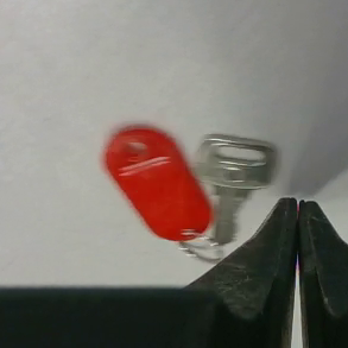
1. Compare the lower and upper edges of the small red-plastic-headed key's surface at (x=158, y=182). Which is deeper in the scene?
The lower edge
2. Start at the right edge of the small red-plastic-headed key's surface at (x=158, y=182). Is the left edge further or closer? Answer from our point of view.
Further
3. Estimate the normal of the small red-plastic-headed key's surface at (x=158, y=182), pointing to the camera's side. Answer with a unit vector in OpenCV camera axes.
x=-0.15, y=0.71, z=-0.69
